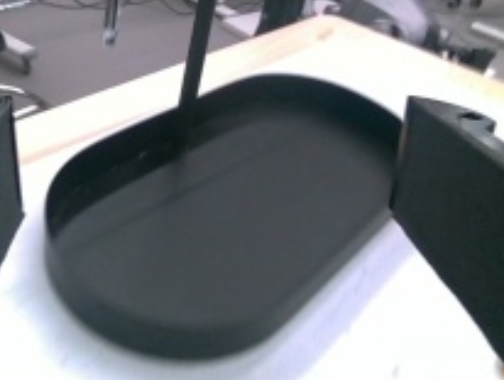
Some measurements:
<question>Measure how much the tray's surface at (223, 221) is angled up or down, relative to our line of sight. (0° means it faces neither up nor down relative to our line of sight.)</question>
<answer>up by 46 degrees</answer>
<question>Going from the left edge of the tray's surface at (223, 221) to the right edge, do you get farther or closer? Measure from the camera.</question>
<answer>farther</answer>
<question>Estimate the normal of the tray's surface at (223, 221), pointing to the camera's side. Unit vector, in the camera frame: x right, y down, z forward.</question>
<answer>(0.21, -0.75, -0.62)</answer>
